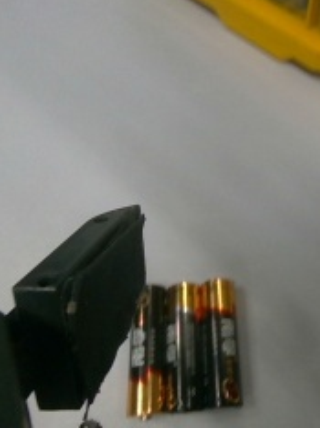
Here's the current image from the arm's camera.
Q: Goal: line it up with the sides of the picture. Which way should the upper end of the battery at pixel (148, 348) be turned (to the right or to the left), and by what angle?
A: Turn it left by 3 degrees.
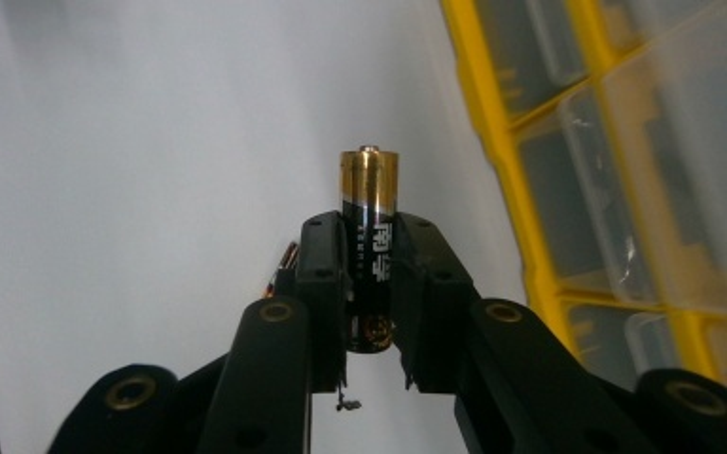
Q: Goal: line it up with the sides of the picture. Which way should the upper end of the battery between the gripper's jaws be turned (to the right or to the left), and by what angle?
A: 0 degrees.
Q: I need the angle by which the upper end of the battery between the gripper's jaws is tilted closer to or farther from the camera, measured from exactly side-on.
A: Closer by 4 degrees.
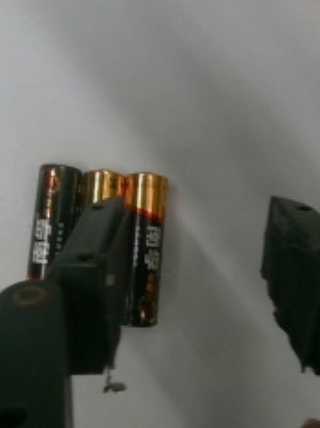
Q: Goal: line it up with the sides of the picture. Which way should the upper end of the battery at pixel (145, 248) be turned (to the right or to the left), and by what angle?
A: Turn it left by 2 degrees.
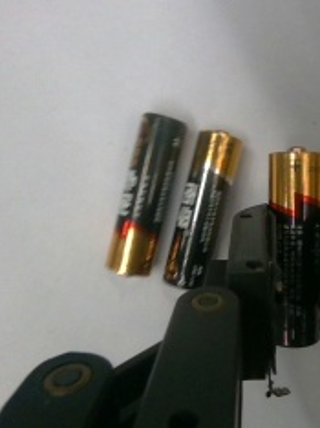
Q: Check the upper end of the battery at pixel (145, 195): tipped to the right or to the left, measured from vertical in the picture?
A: Right.
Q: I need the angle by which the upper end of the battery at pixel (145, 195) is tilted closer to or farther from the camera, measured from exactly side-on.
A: Closer by 1 degree.
